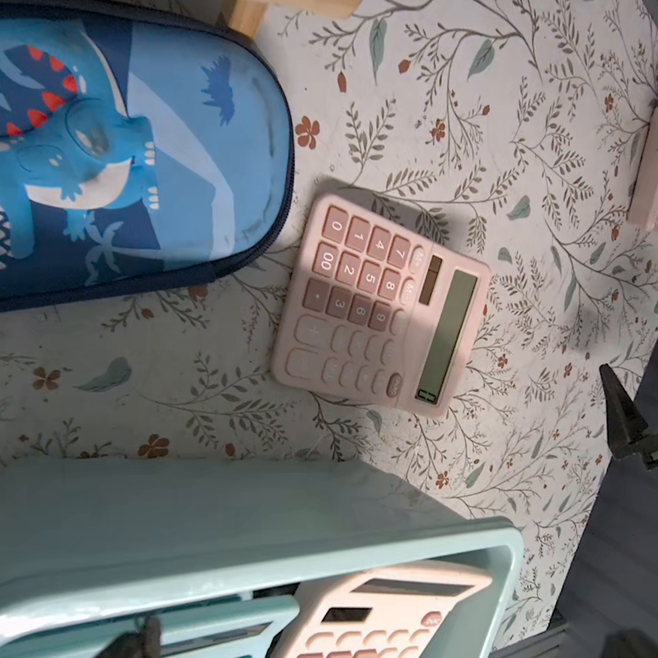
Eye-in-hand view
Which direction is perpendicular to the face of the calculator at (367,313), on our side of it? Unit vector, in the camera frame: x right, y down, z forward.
[0.40, 0.20, -0.89]

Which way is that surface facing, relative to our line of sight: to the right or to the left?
Right

